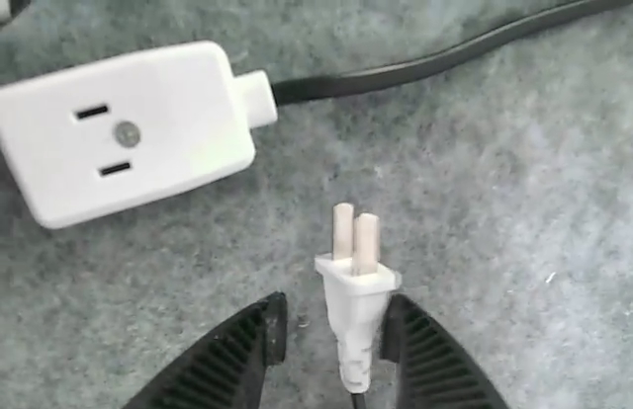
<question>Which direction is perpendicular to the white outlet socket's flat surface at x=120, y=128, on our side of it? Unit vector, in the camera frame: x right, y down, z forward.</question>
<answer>(0.17, 0.13, -0.98)</answer>
